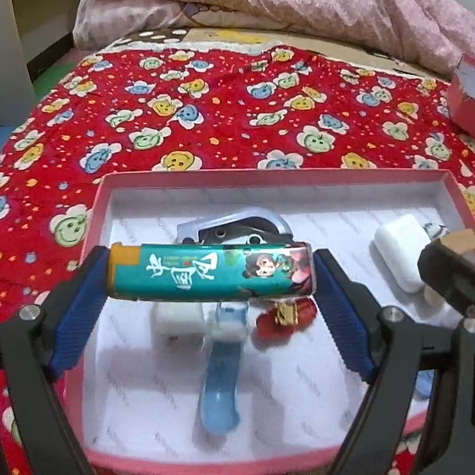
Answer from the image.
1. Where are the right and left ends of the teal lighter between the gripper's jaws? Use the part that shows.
<314, 267> and <107, 271>
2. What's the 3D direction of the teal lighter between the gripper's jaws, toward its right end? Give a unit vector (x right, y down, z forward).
[0.99, -0.03, 0.11]
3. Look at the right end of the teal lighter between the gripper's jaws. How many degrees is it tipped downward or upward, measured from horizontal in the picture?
1° up
